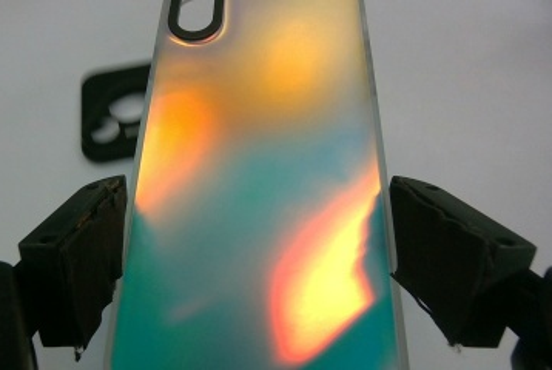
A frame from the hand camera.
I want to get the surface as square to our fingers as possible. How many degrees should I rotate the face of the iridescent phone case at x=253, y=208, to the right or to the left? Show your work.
Normal (right, down, forward): x=0.04, y=-0.33, z=-0.94
Fingers: x=-0.14, y=-0.30, z=0.94
Result: Turn it 8° right.
